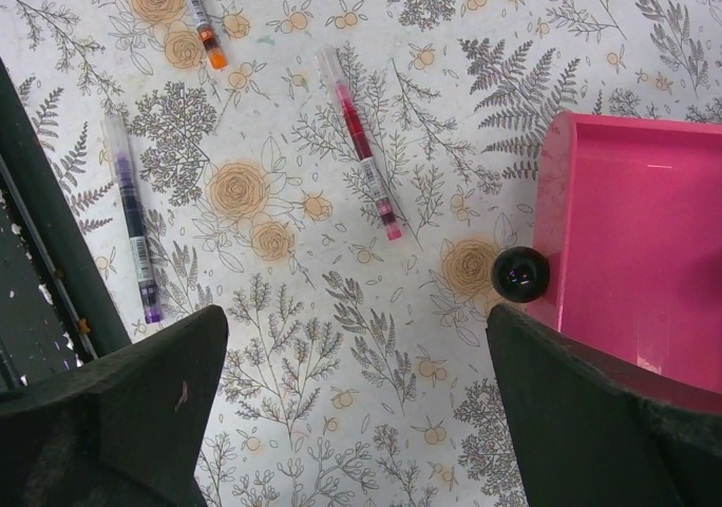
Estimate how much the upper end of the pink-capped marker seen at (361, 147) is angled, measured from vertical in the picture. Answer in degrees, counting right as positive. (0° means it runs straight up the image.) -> -21
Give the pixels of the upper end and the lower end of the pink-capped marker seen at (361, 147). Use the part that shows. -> (323, 47) and (396, 239)
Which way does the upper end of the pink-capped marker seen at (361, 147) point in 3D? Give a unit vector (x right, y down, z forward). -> [-0.35, -0.93, 0.05]
